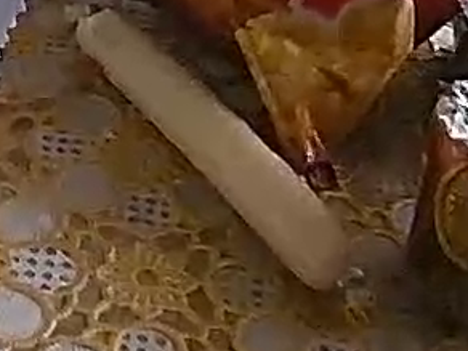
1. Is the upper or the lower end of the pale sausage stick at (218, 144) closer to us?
the lower end
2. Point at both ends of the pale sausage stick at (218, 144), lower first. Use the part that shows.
(346, 280) and (85, 12)
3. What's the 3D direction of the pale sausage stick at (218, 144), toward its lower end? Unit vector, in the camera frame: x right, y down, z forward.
x=0.61, y=0.61, z=-0.51
